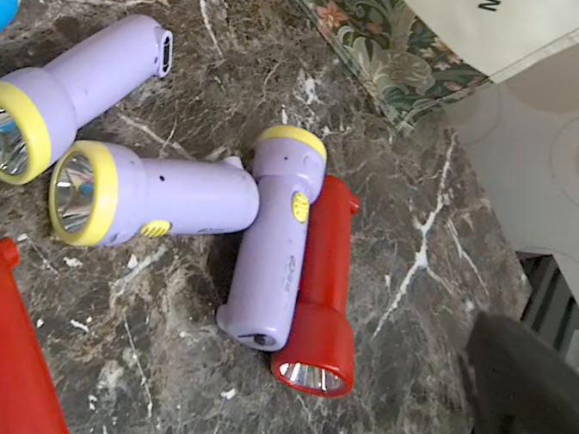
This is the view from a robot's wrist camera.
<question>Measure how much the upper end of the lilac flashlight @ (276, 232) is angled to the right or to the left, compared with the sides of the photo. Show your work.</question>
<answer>Ends: upper (294, 127); lower (255, 348)
Result: To the right by 10°</answer>
